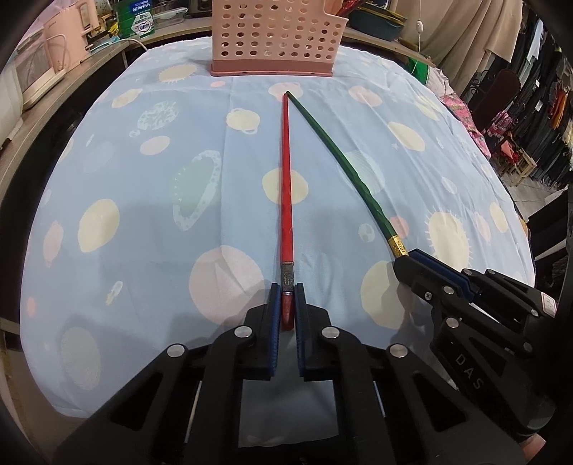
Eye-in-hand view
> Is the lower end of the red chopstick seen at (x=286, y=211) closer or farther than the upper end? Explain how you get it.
Ends: lower (x=287, y=329); upper (x=285, y=93)
Axis, upper to lower (right, down, forward): (0.01, 0.89, -0.45)
Result: closer
